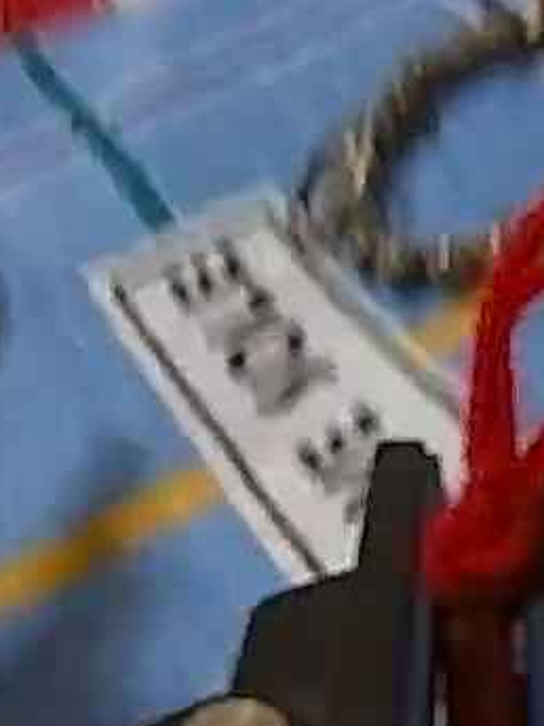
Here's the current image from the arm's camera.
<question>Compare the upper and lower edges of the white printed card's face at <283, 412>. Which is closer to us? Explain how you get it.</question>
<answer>Normal (right, down, forward): [-0.24, -0.63, -0.74]
Result: the lower edge</answer>
